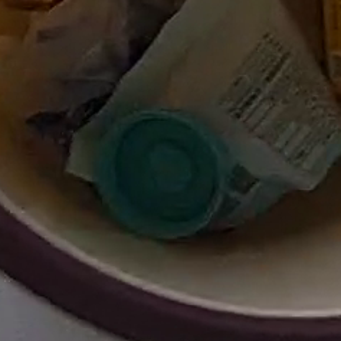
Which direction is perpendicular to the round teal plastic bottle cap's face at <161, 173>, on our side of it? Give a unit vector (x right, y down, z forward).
[-0.02, 0.17, -0.99]
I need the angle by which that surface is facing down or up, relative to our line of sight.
Down by 10 degrees.
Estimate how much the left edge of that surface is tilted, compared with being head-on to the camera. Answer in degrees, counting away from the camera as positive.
2
